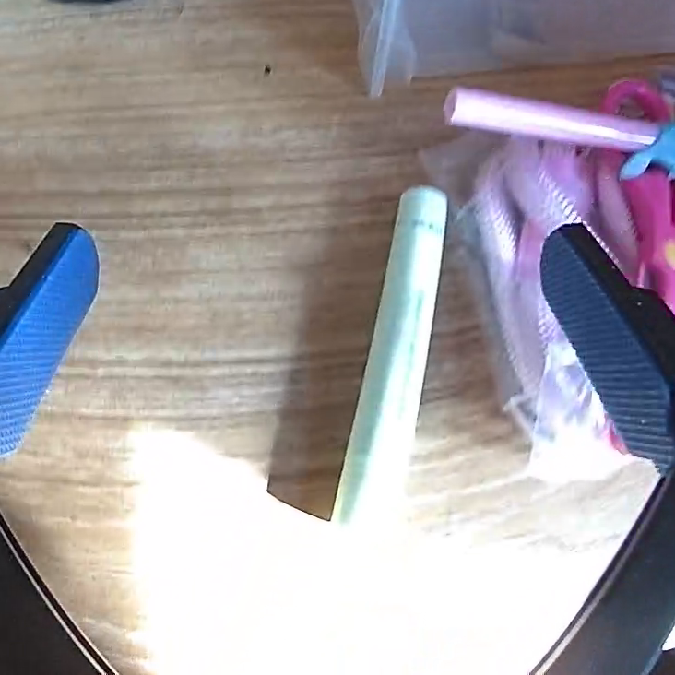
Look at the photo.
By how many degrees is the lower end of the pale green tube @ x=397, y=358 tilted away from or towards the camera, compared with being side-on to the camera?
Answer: 17° towards.
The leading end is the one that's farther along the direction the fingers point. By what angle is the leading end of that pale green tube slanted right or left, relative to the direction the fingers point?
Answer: 15° right.
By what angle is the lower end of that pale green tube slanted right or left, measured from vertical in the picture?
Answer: 11° left.
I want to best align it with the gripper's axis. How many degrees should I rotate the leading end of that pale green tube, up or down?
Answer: Turn it 32° down.
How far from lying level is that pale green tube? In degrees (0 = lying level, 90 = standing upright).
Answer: 0°.
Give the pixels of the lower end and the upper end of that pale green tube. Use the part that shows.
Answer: x=361, y=526 and x=424, y=186
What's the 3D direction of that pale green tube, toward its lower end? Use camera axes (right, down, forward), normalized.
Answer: [-0.20, 0.94, -0.28]
